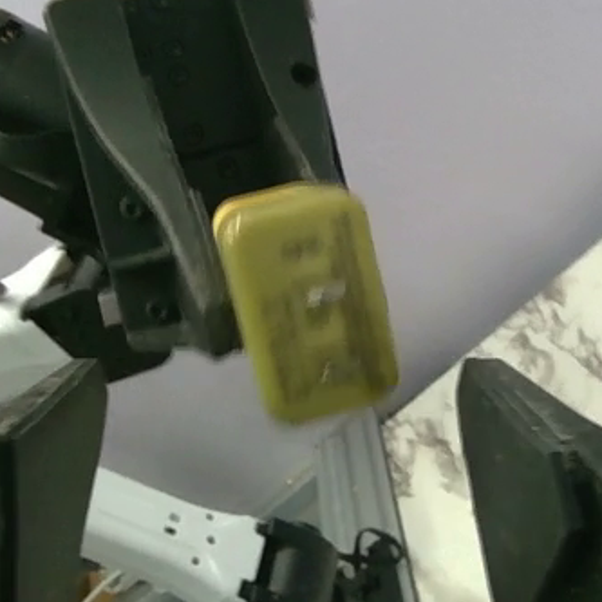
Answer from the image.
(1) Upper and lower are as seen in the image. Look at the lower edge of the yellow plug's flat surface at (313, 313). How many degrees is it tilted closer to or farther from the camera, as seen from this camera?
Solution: 7 degrees farther from the camera.
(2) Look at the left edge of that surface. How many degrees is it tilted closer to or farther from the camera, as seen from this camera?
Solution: 11 degrees closer to the camera.
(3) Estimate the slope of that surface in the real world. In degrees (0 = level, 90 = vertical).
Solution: 80 degrees.
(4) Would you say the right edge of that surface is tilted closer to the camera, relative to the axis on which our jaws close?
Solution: No.
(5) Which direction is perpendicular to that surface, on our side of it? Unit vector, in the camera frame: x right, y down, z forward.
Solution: [0.17, 0.10, -0.98]
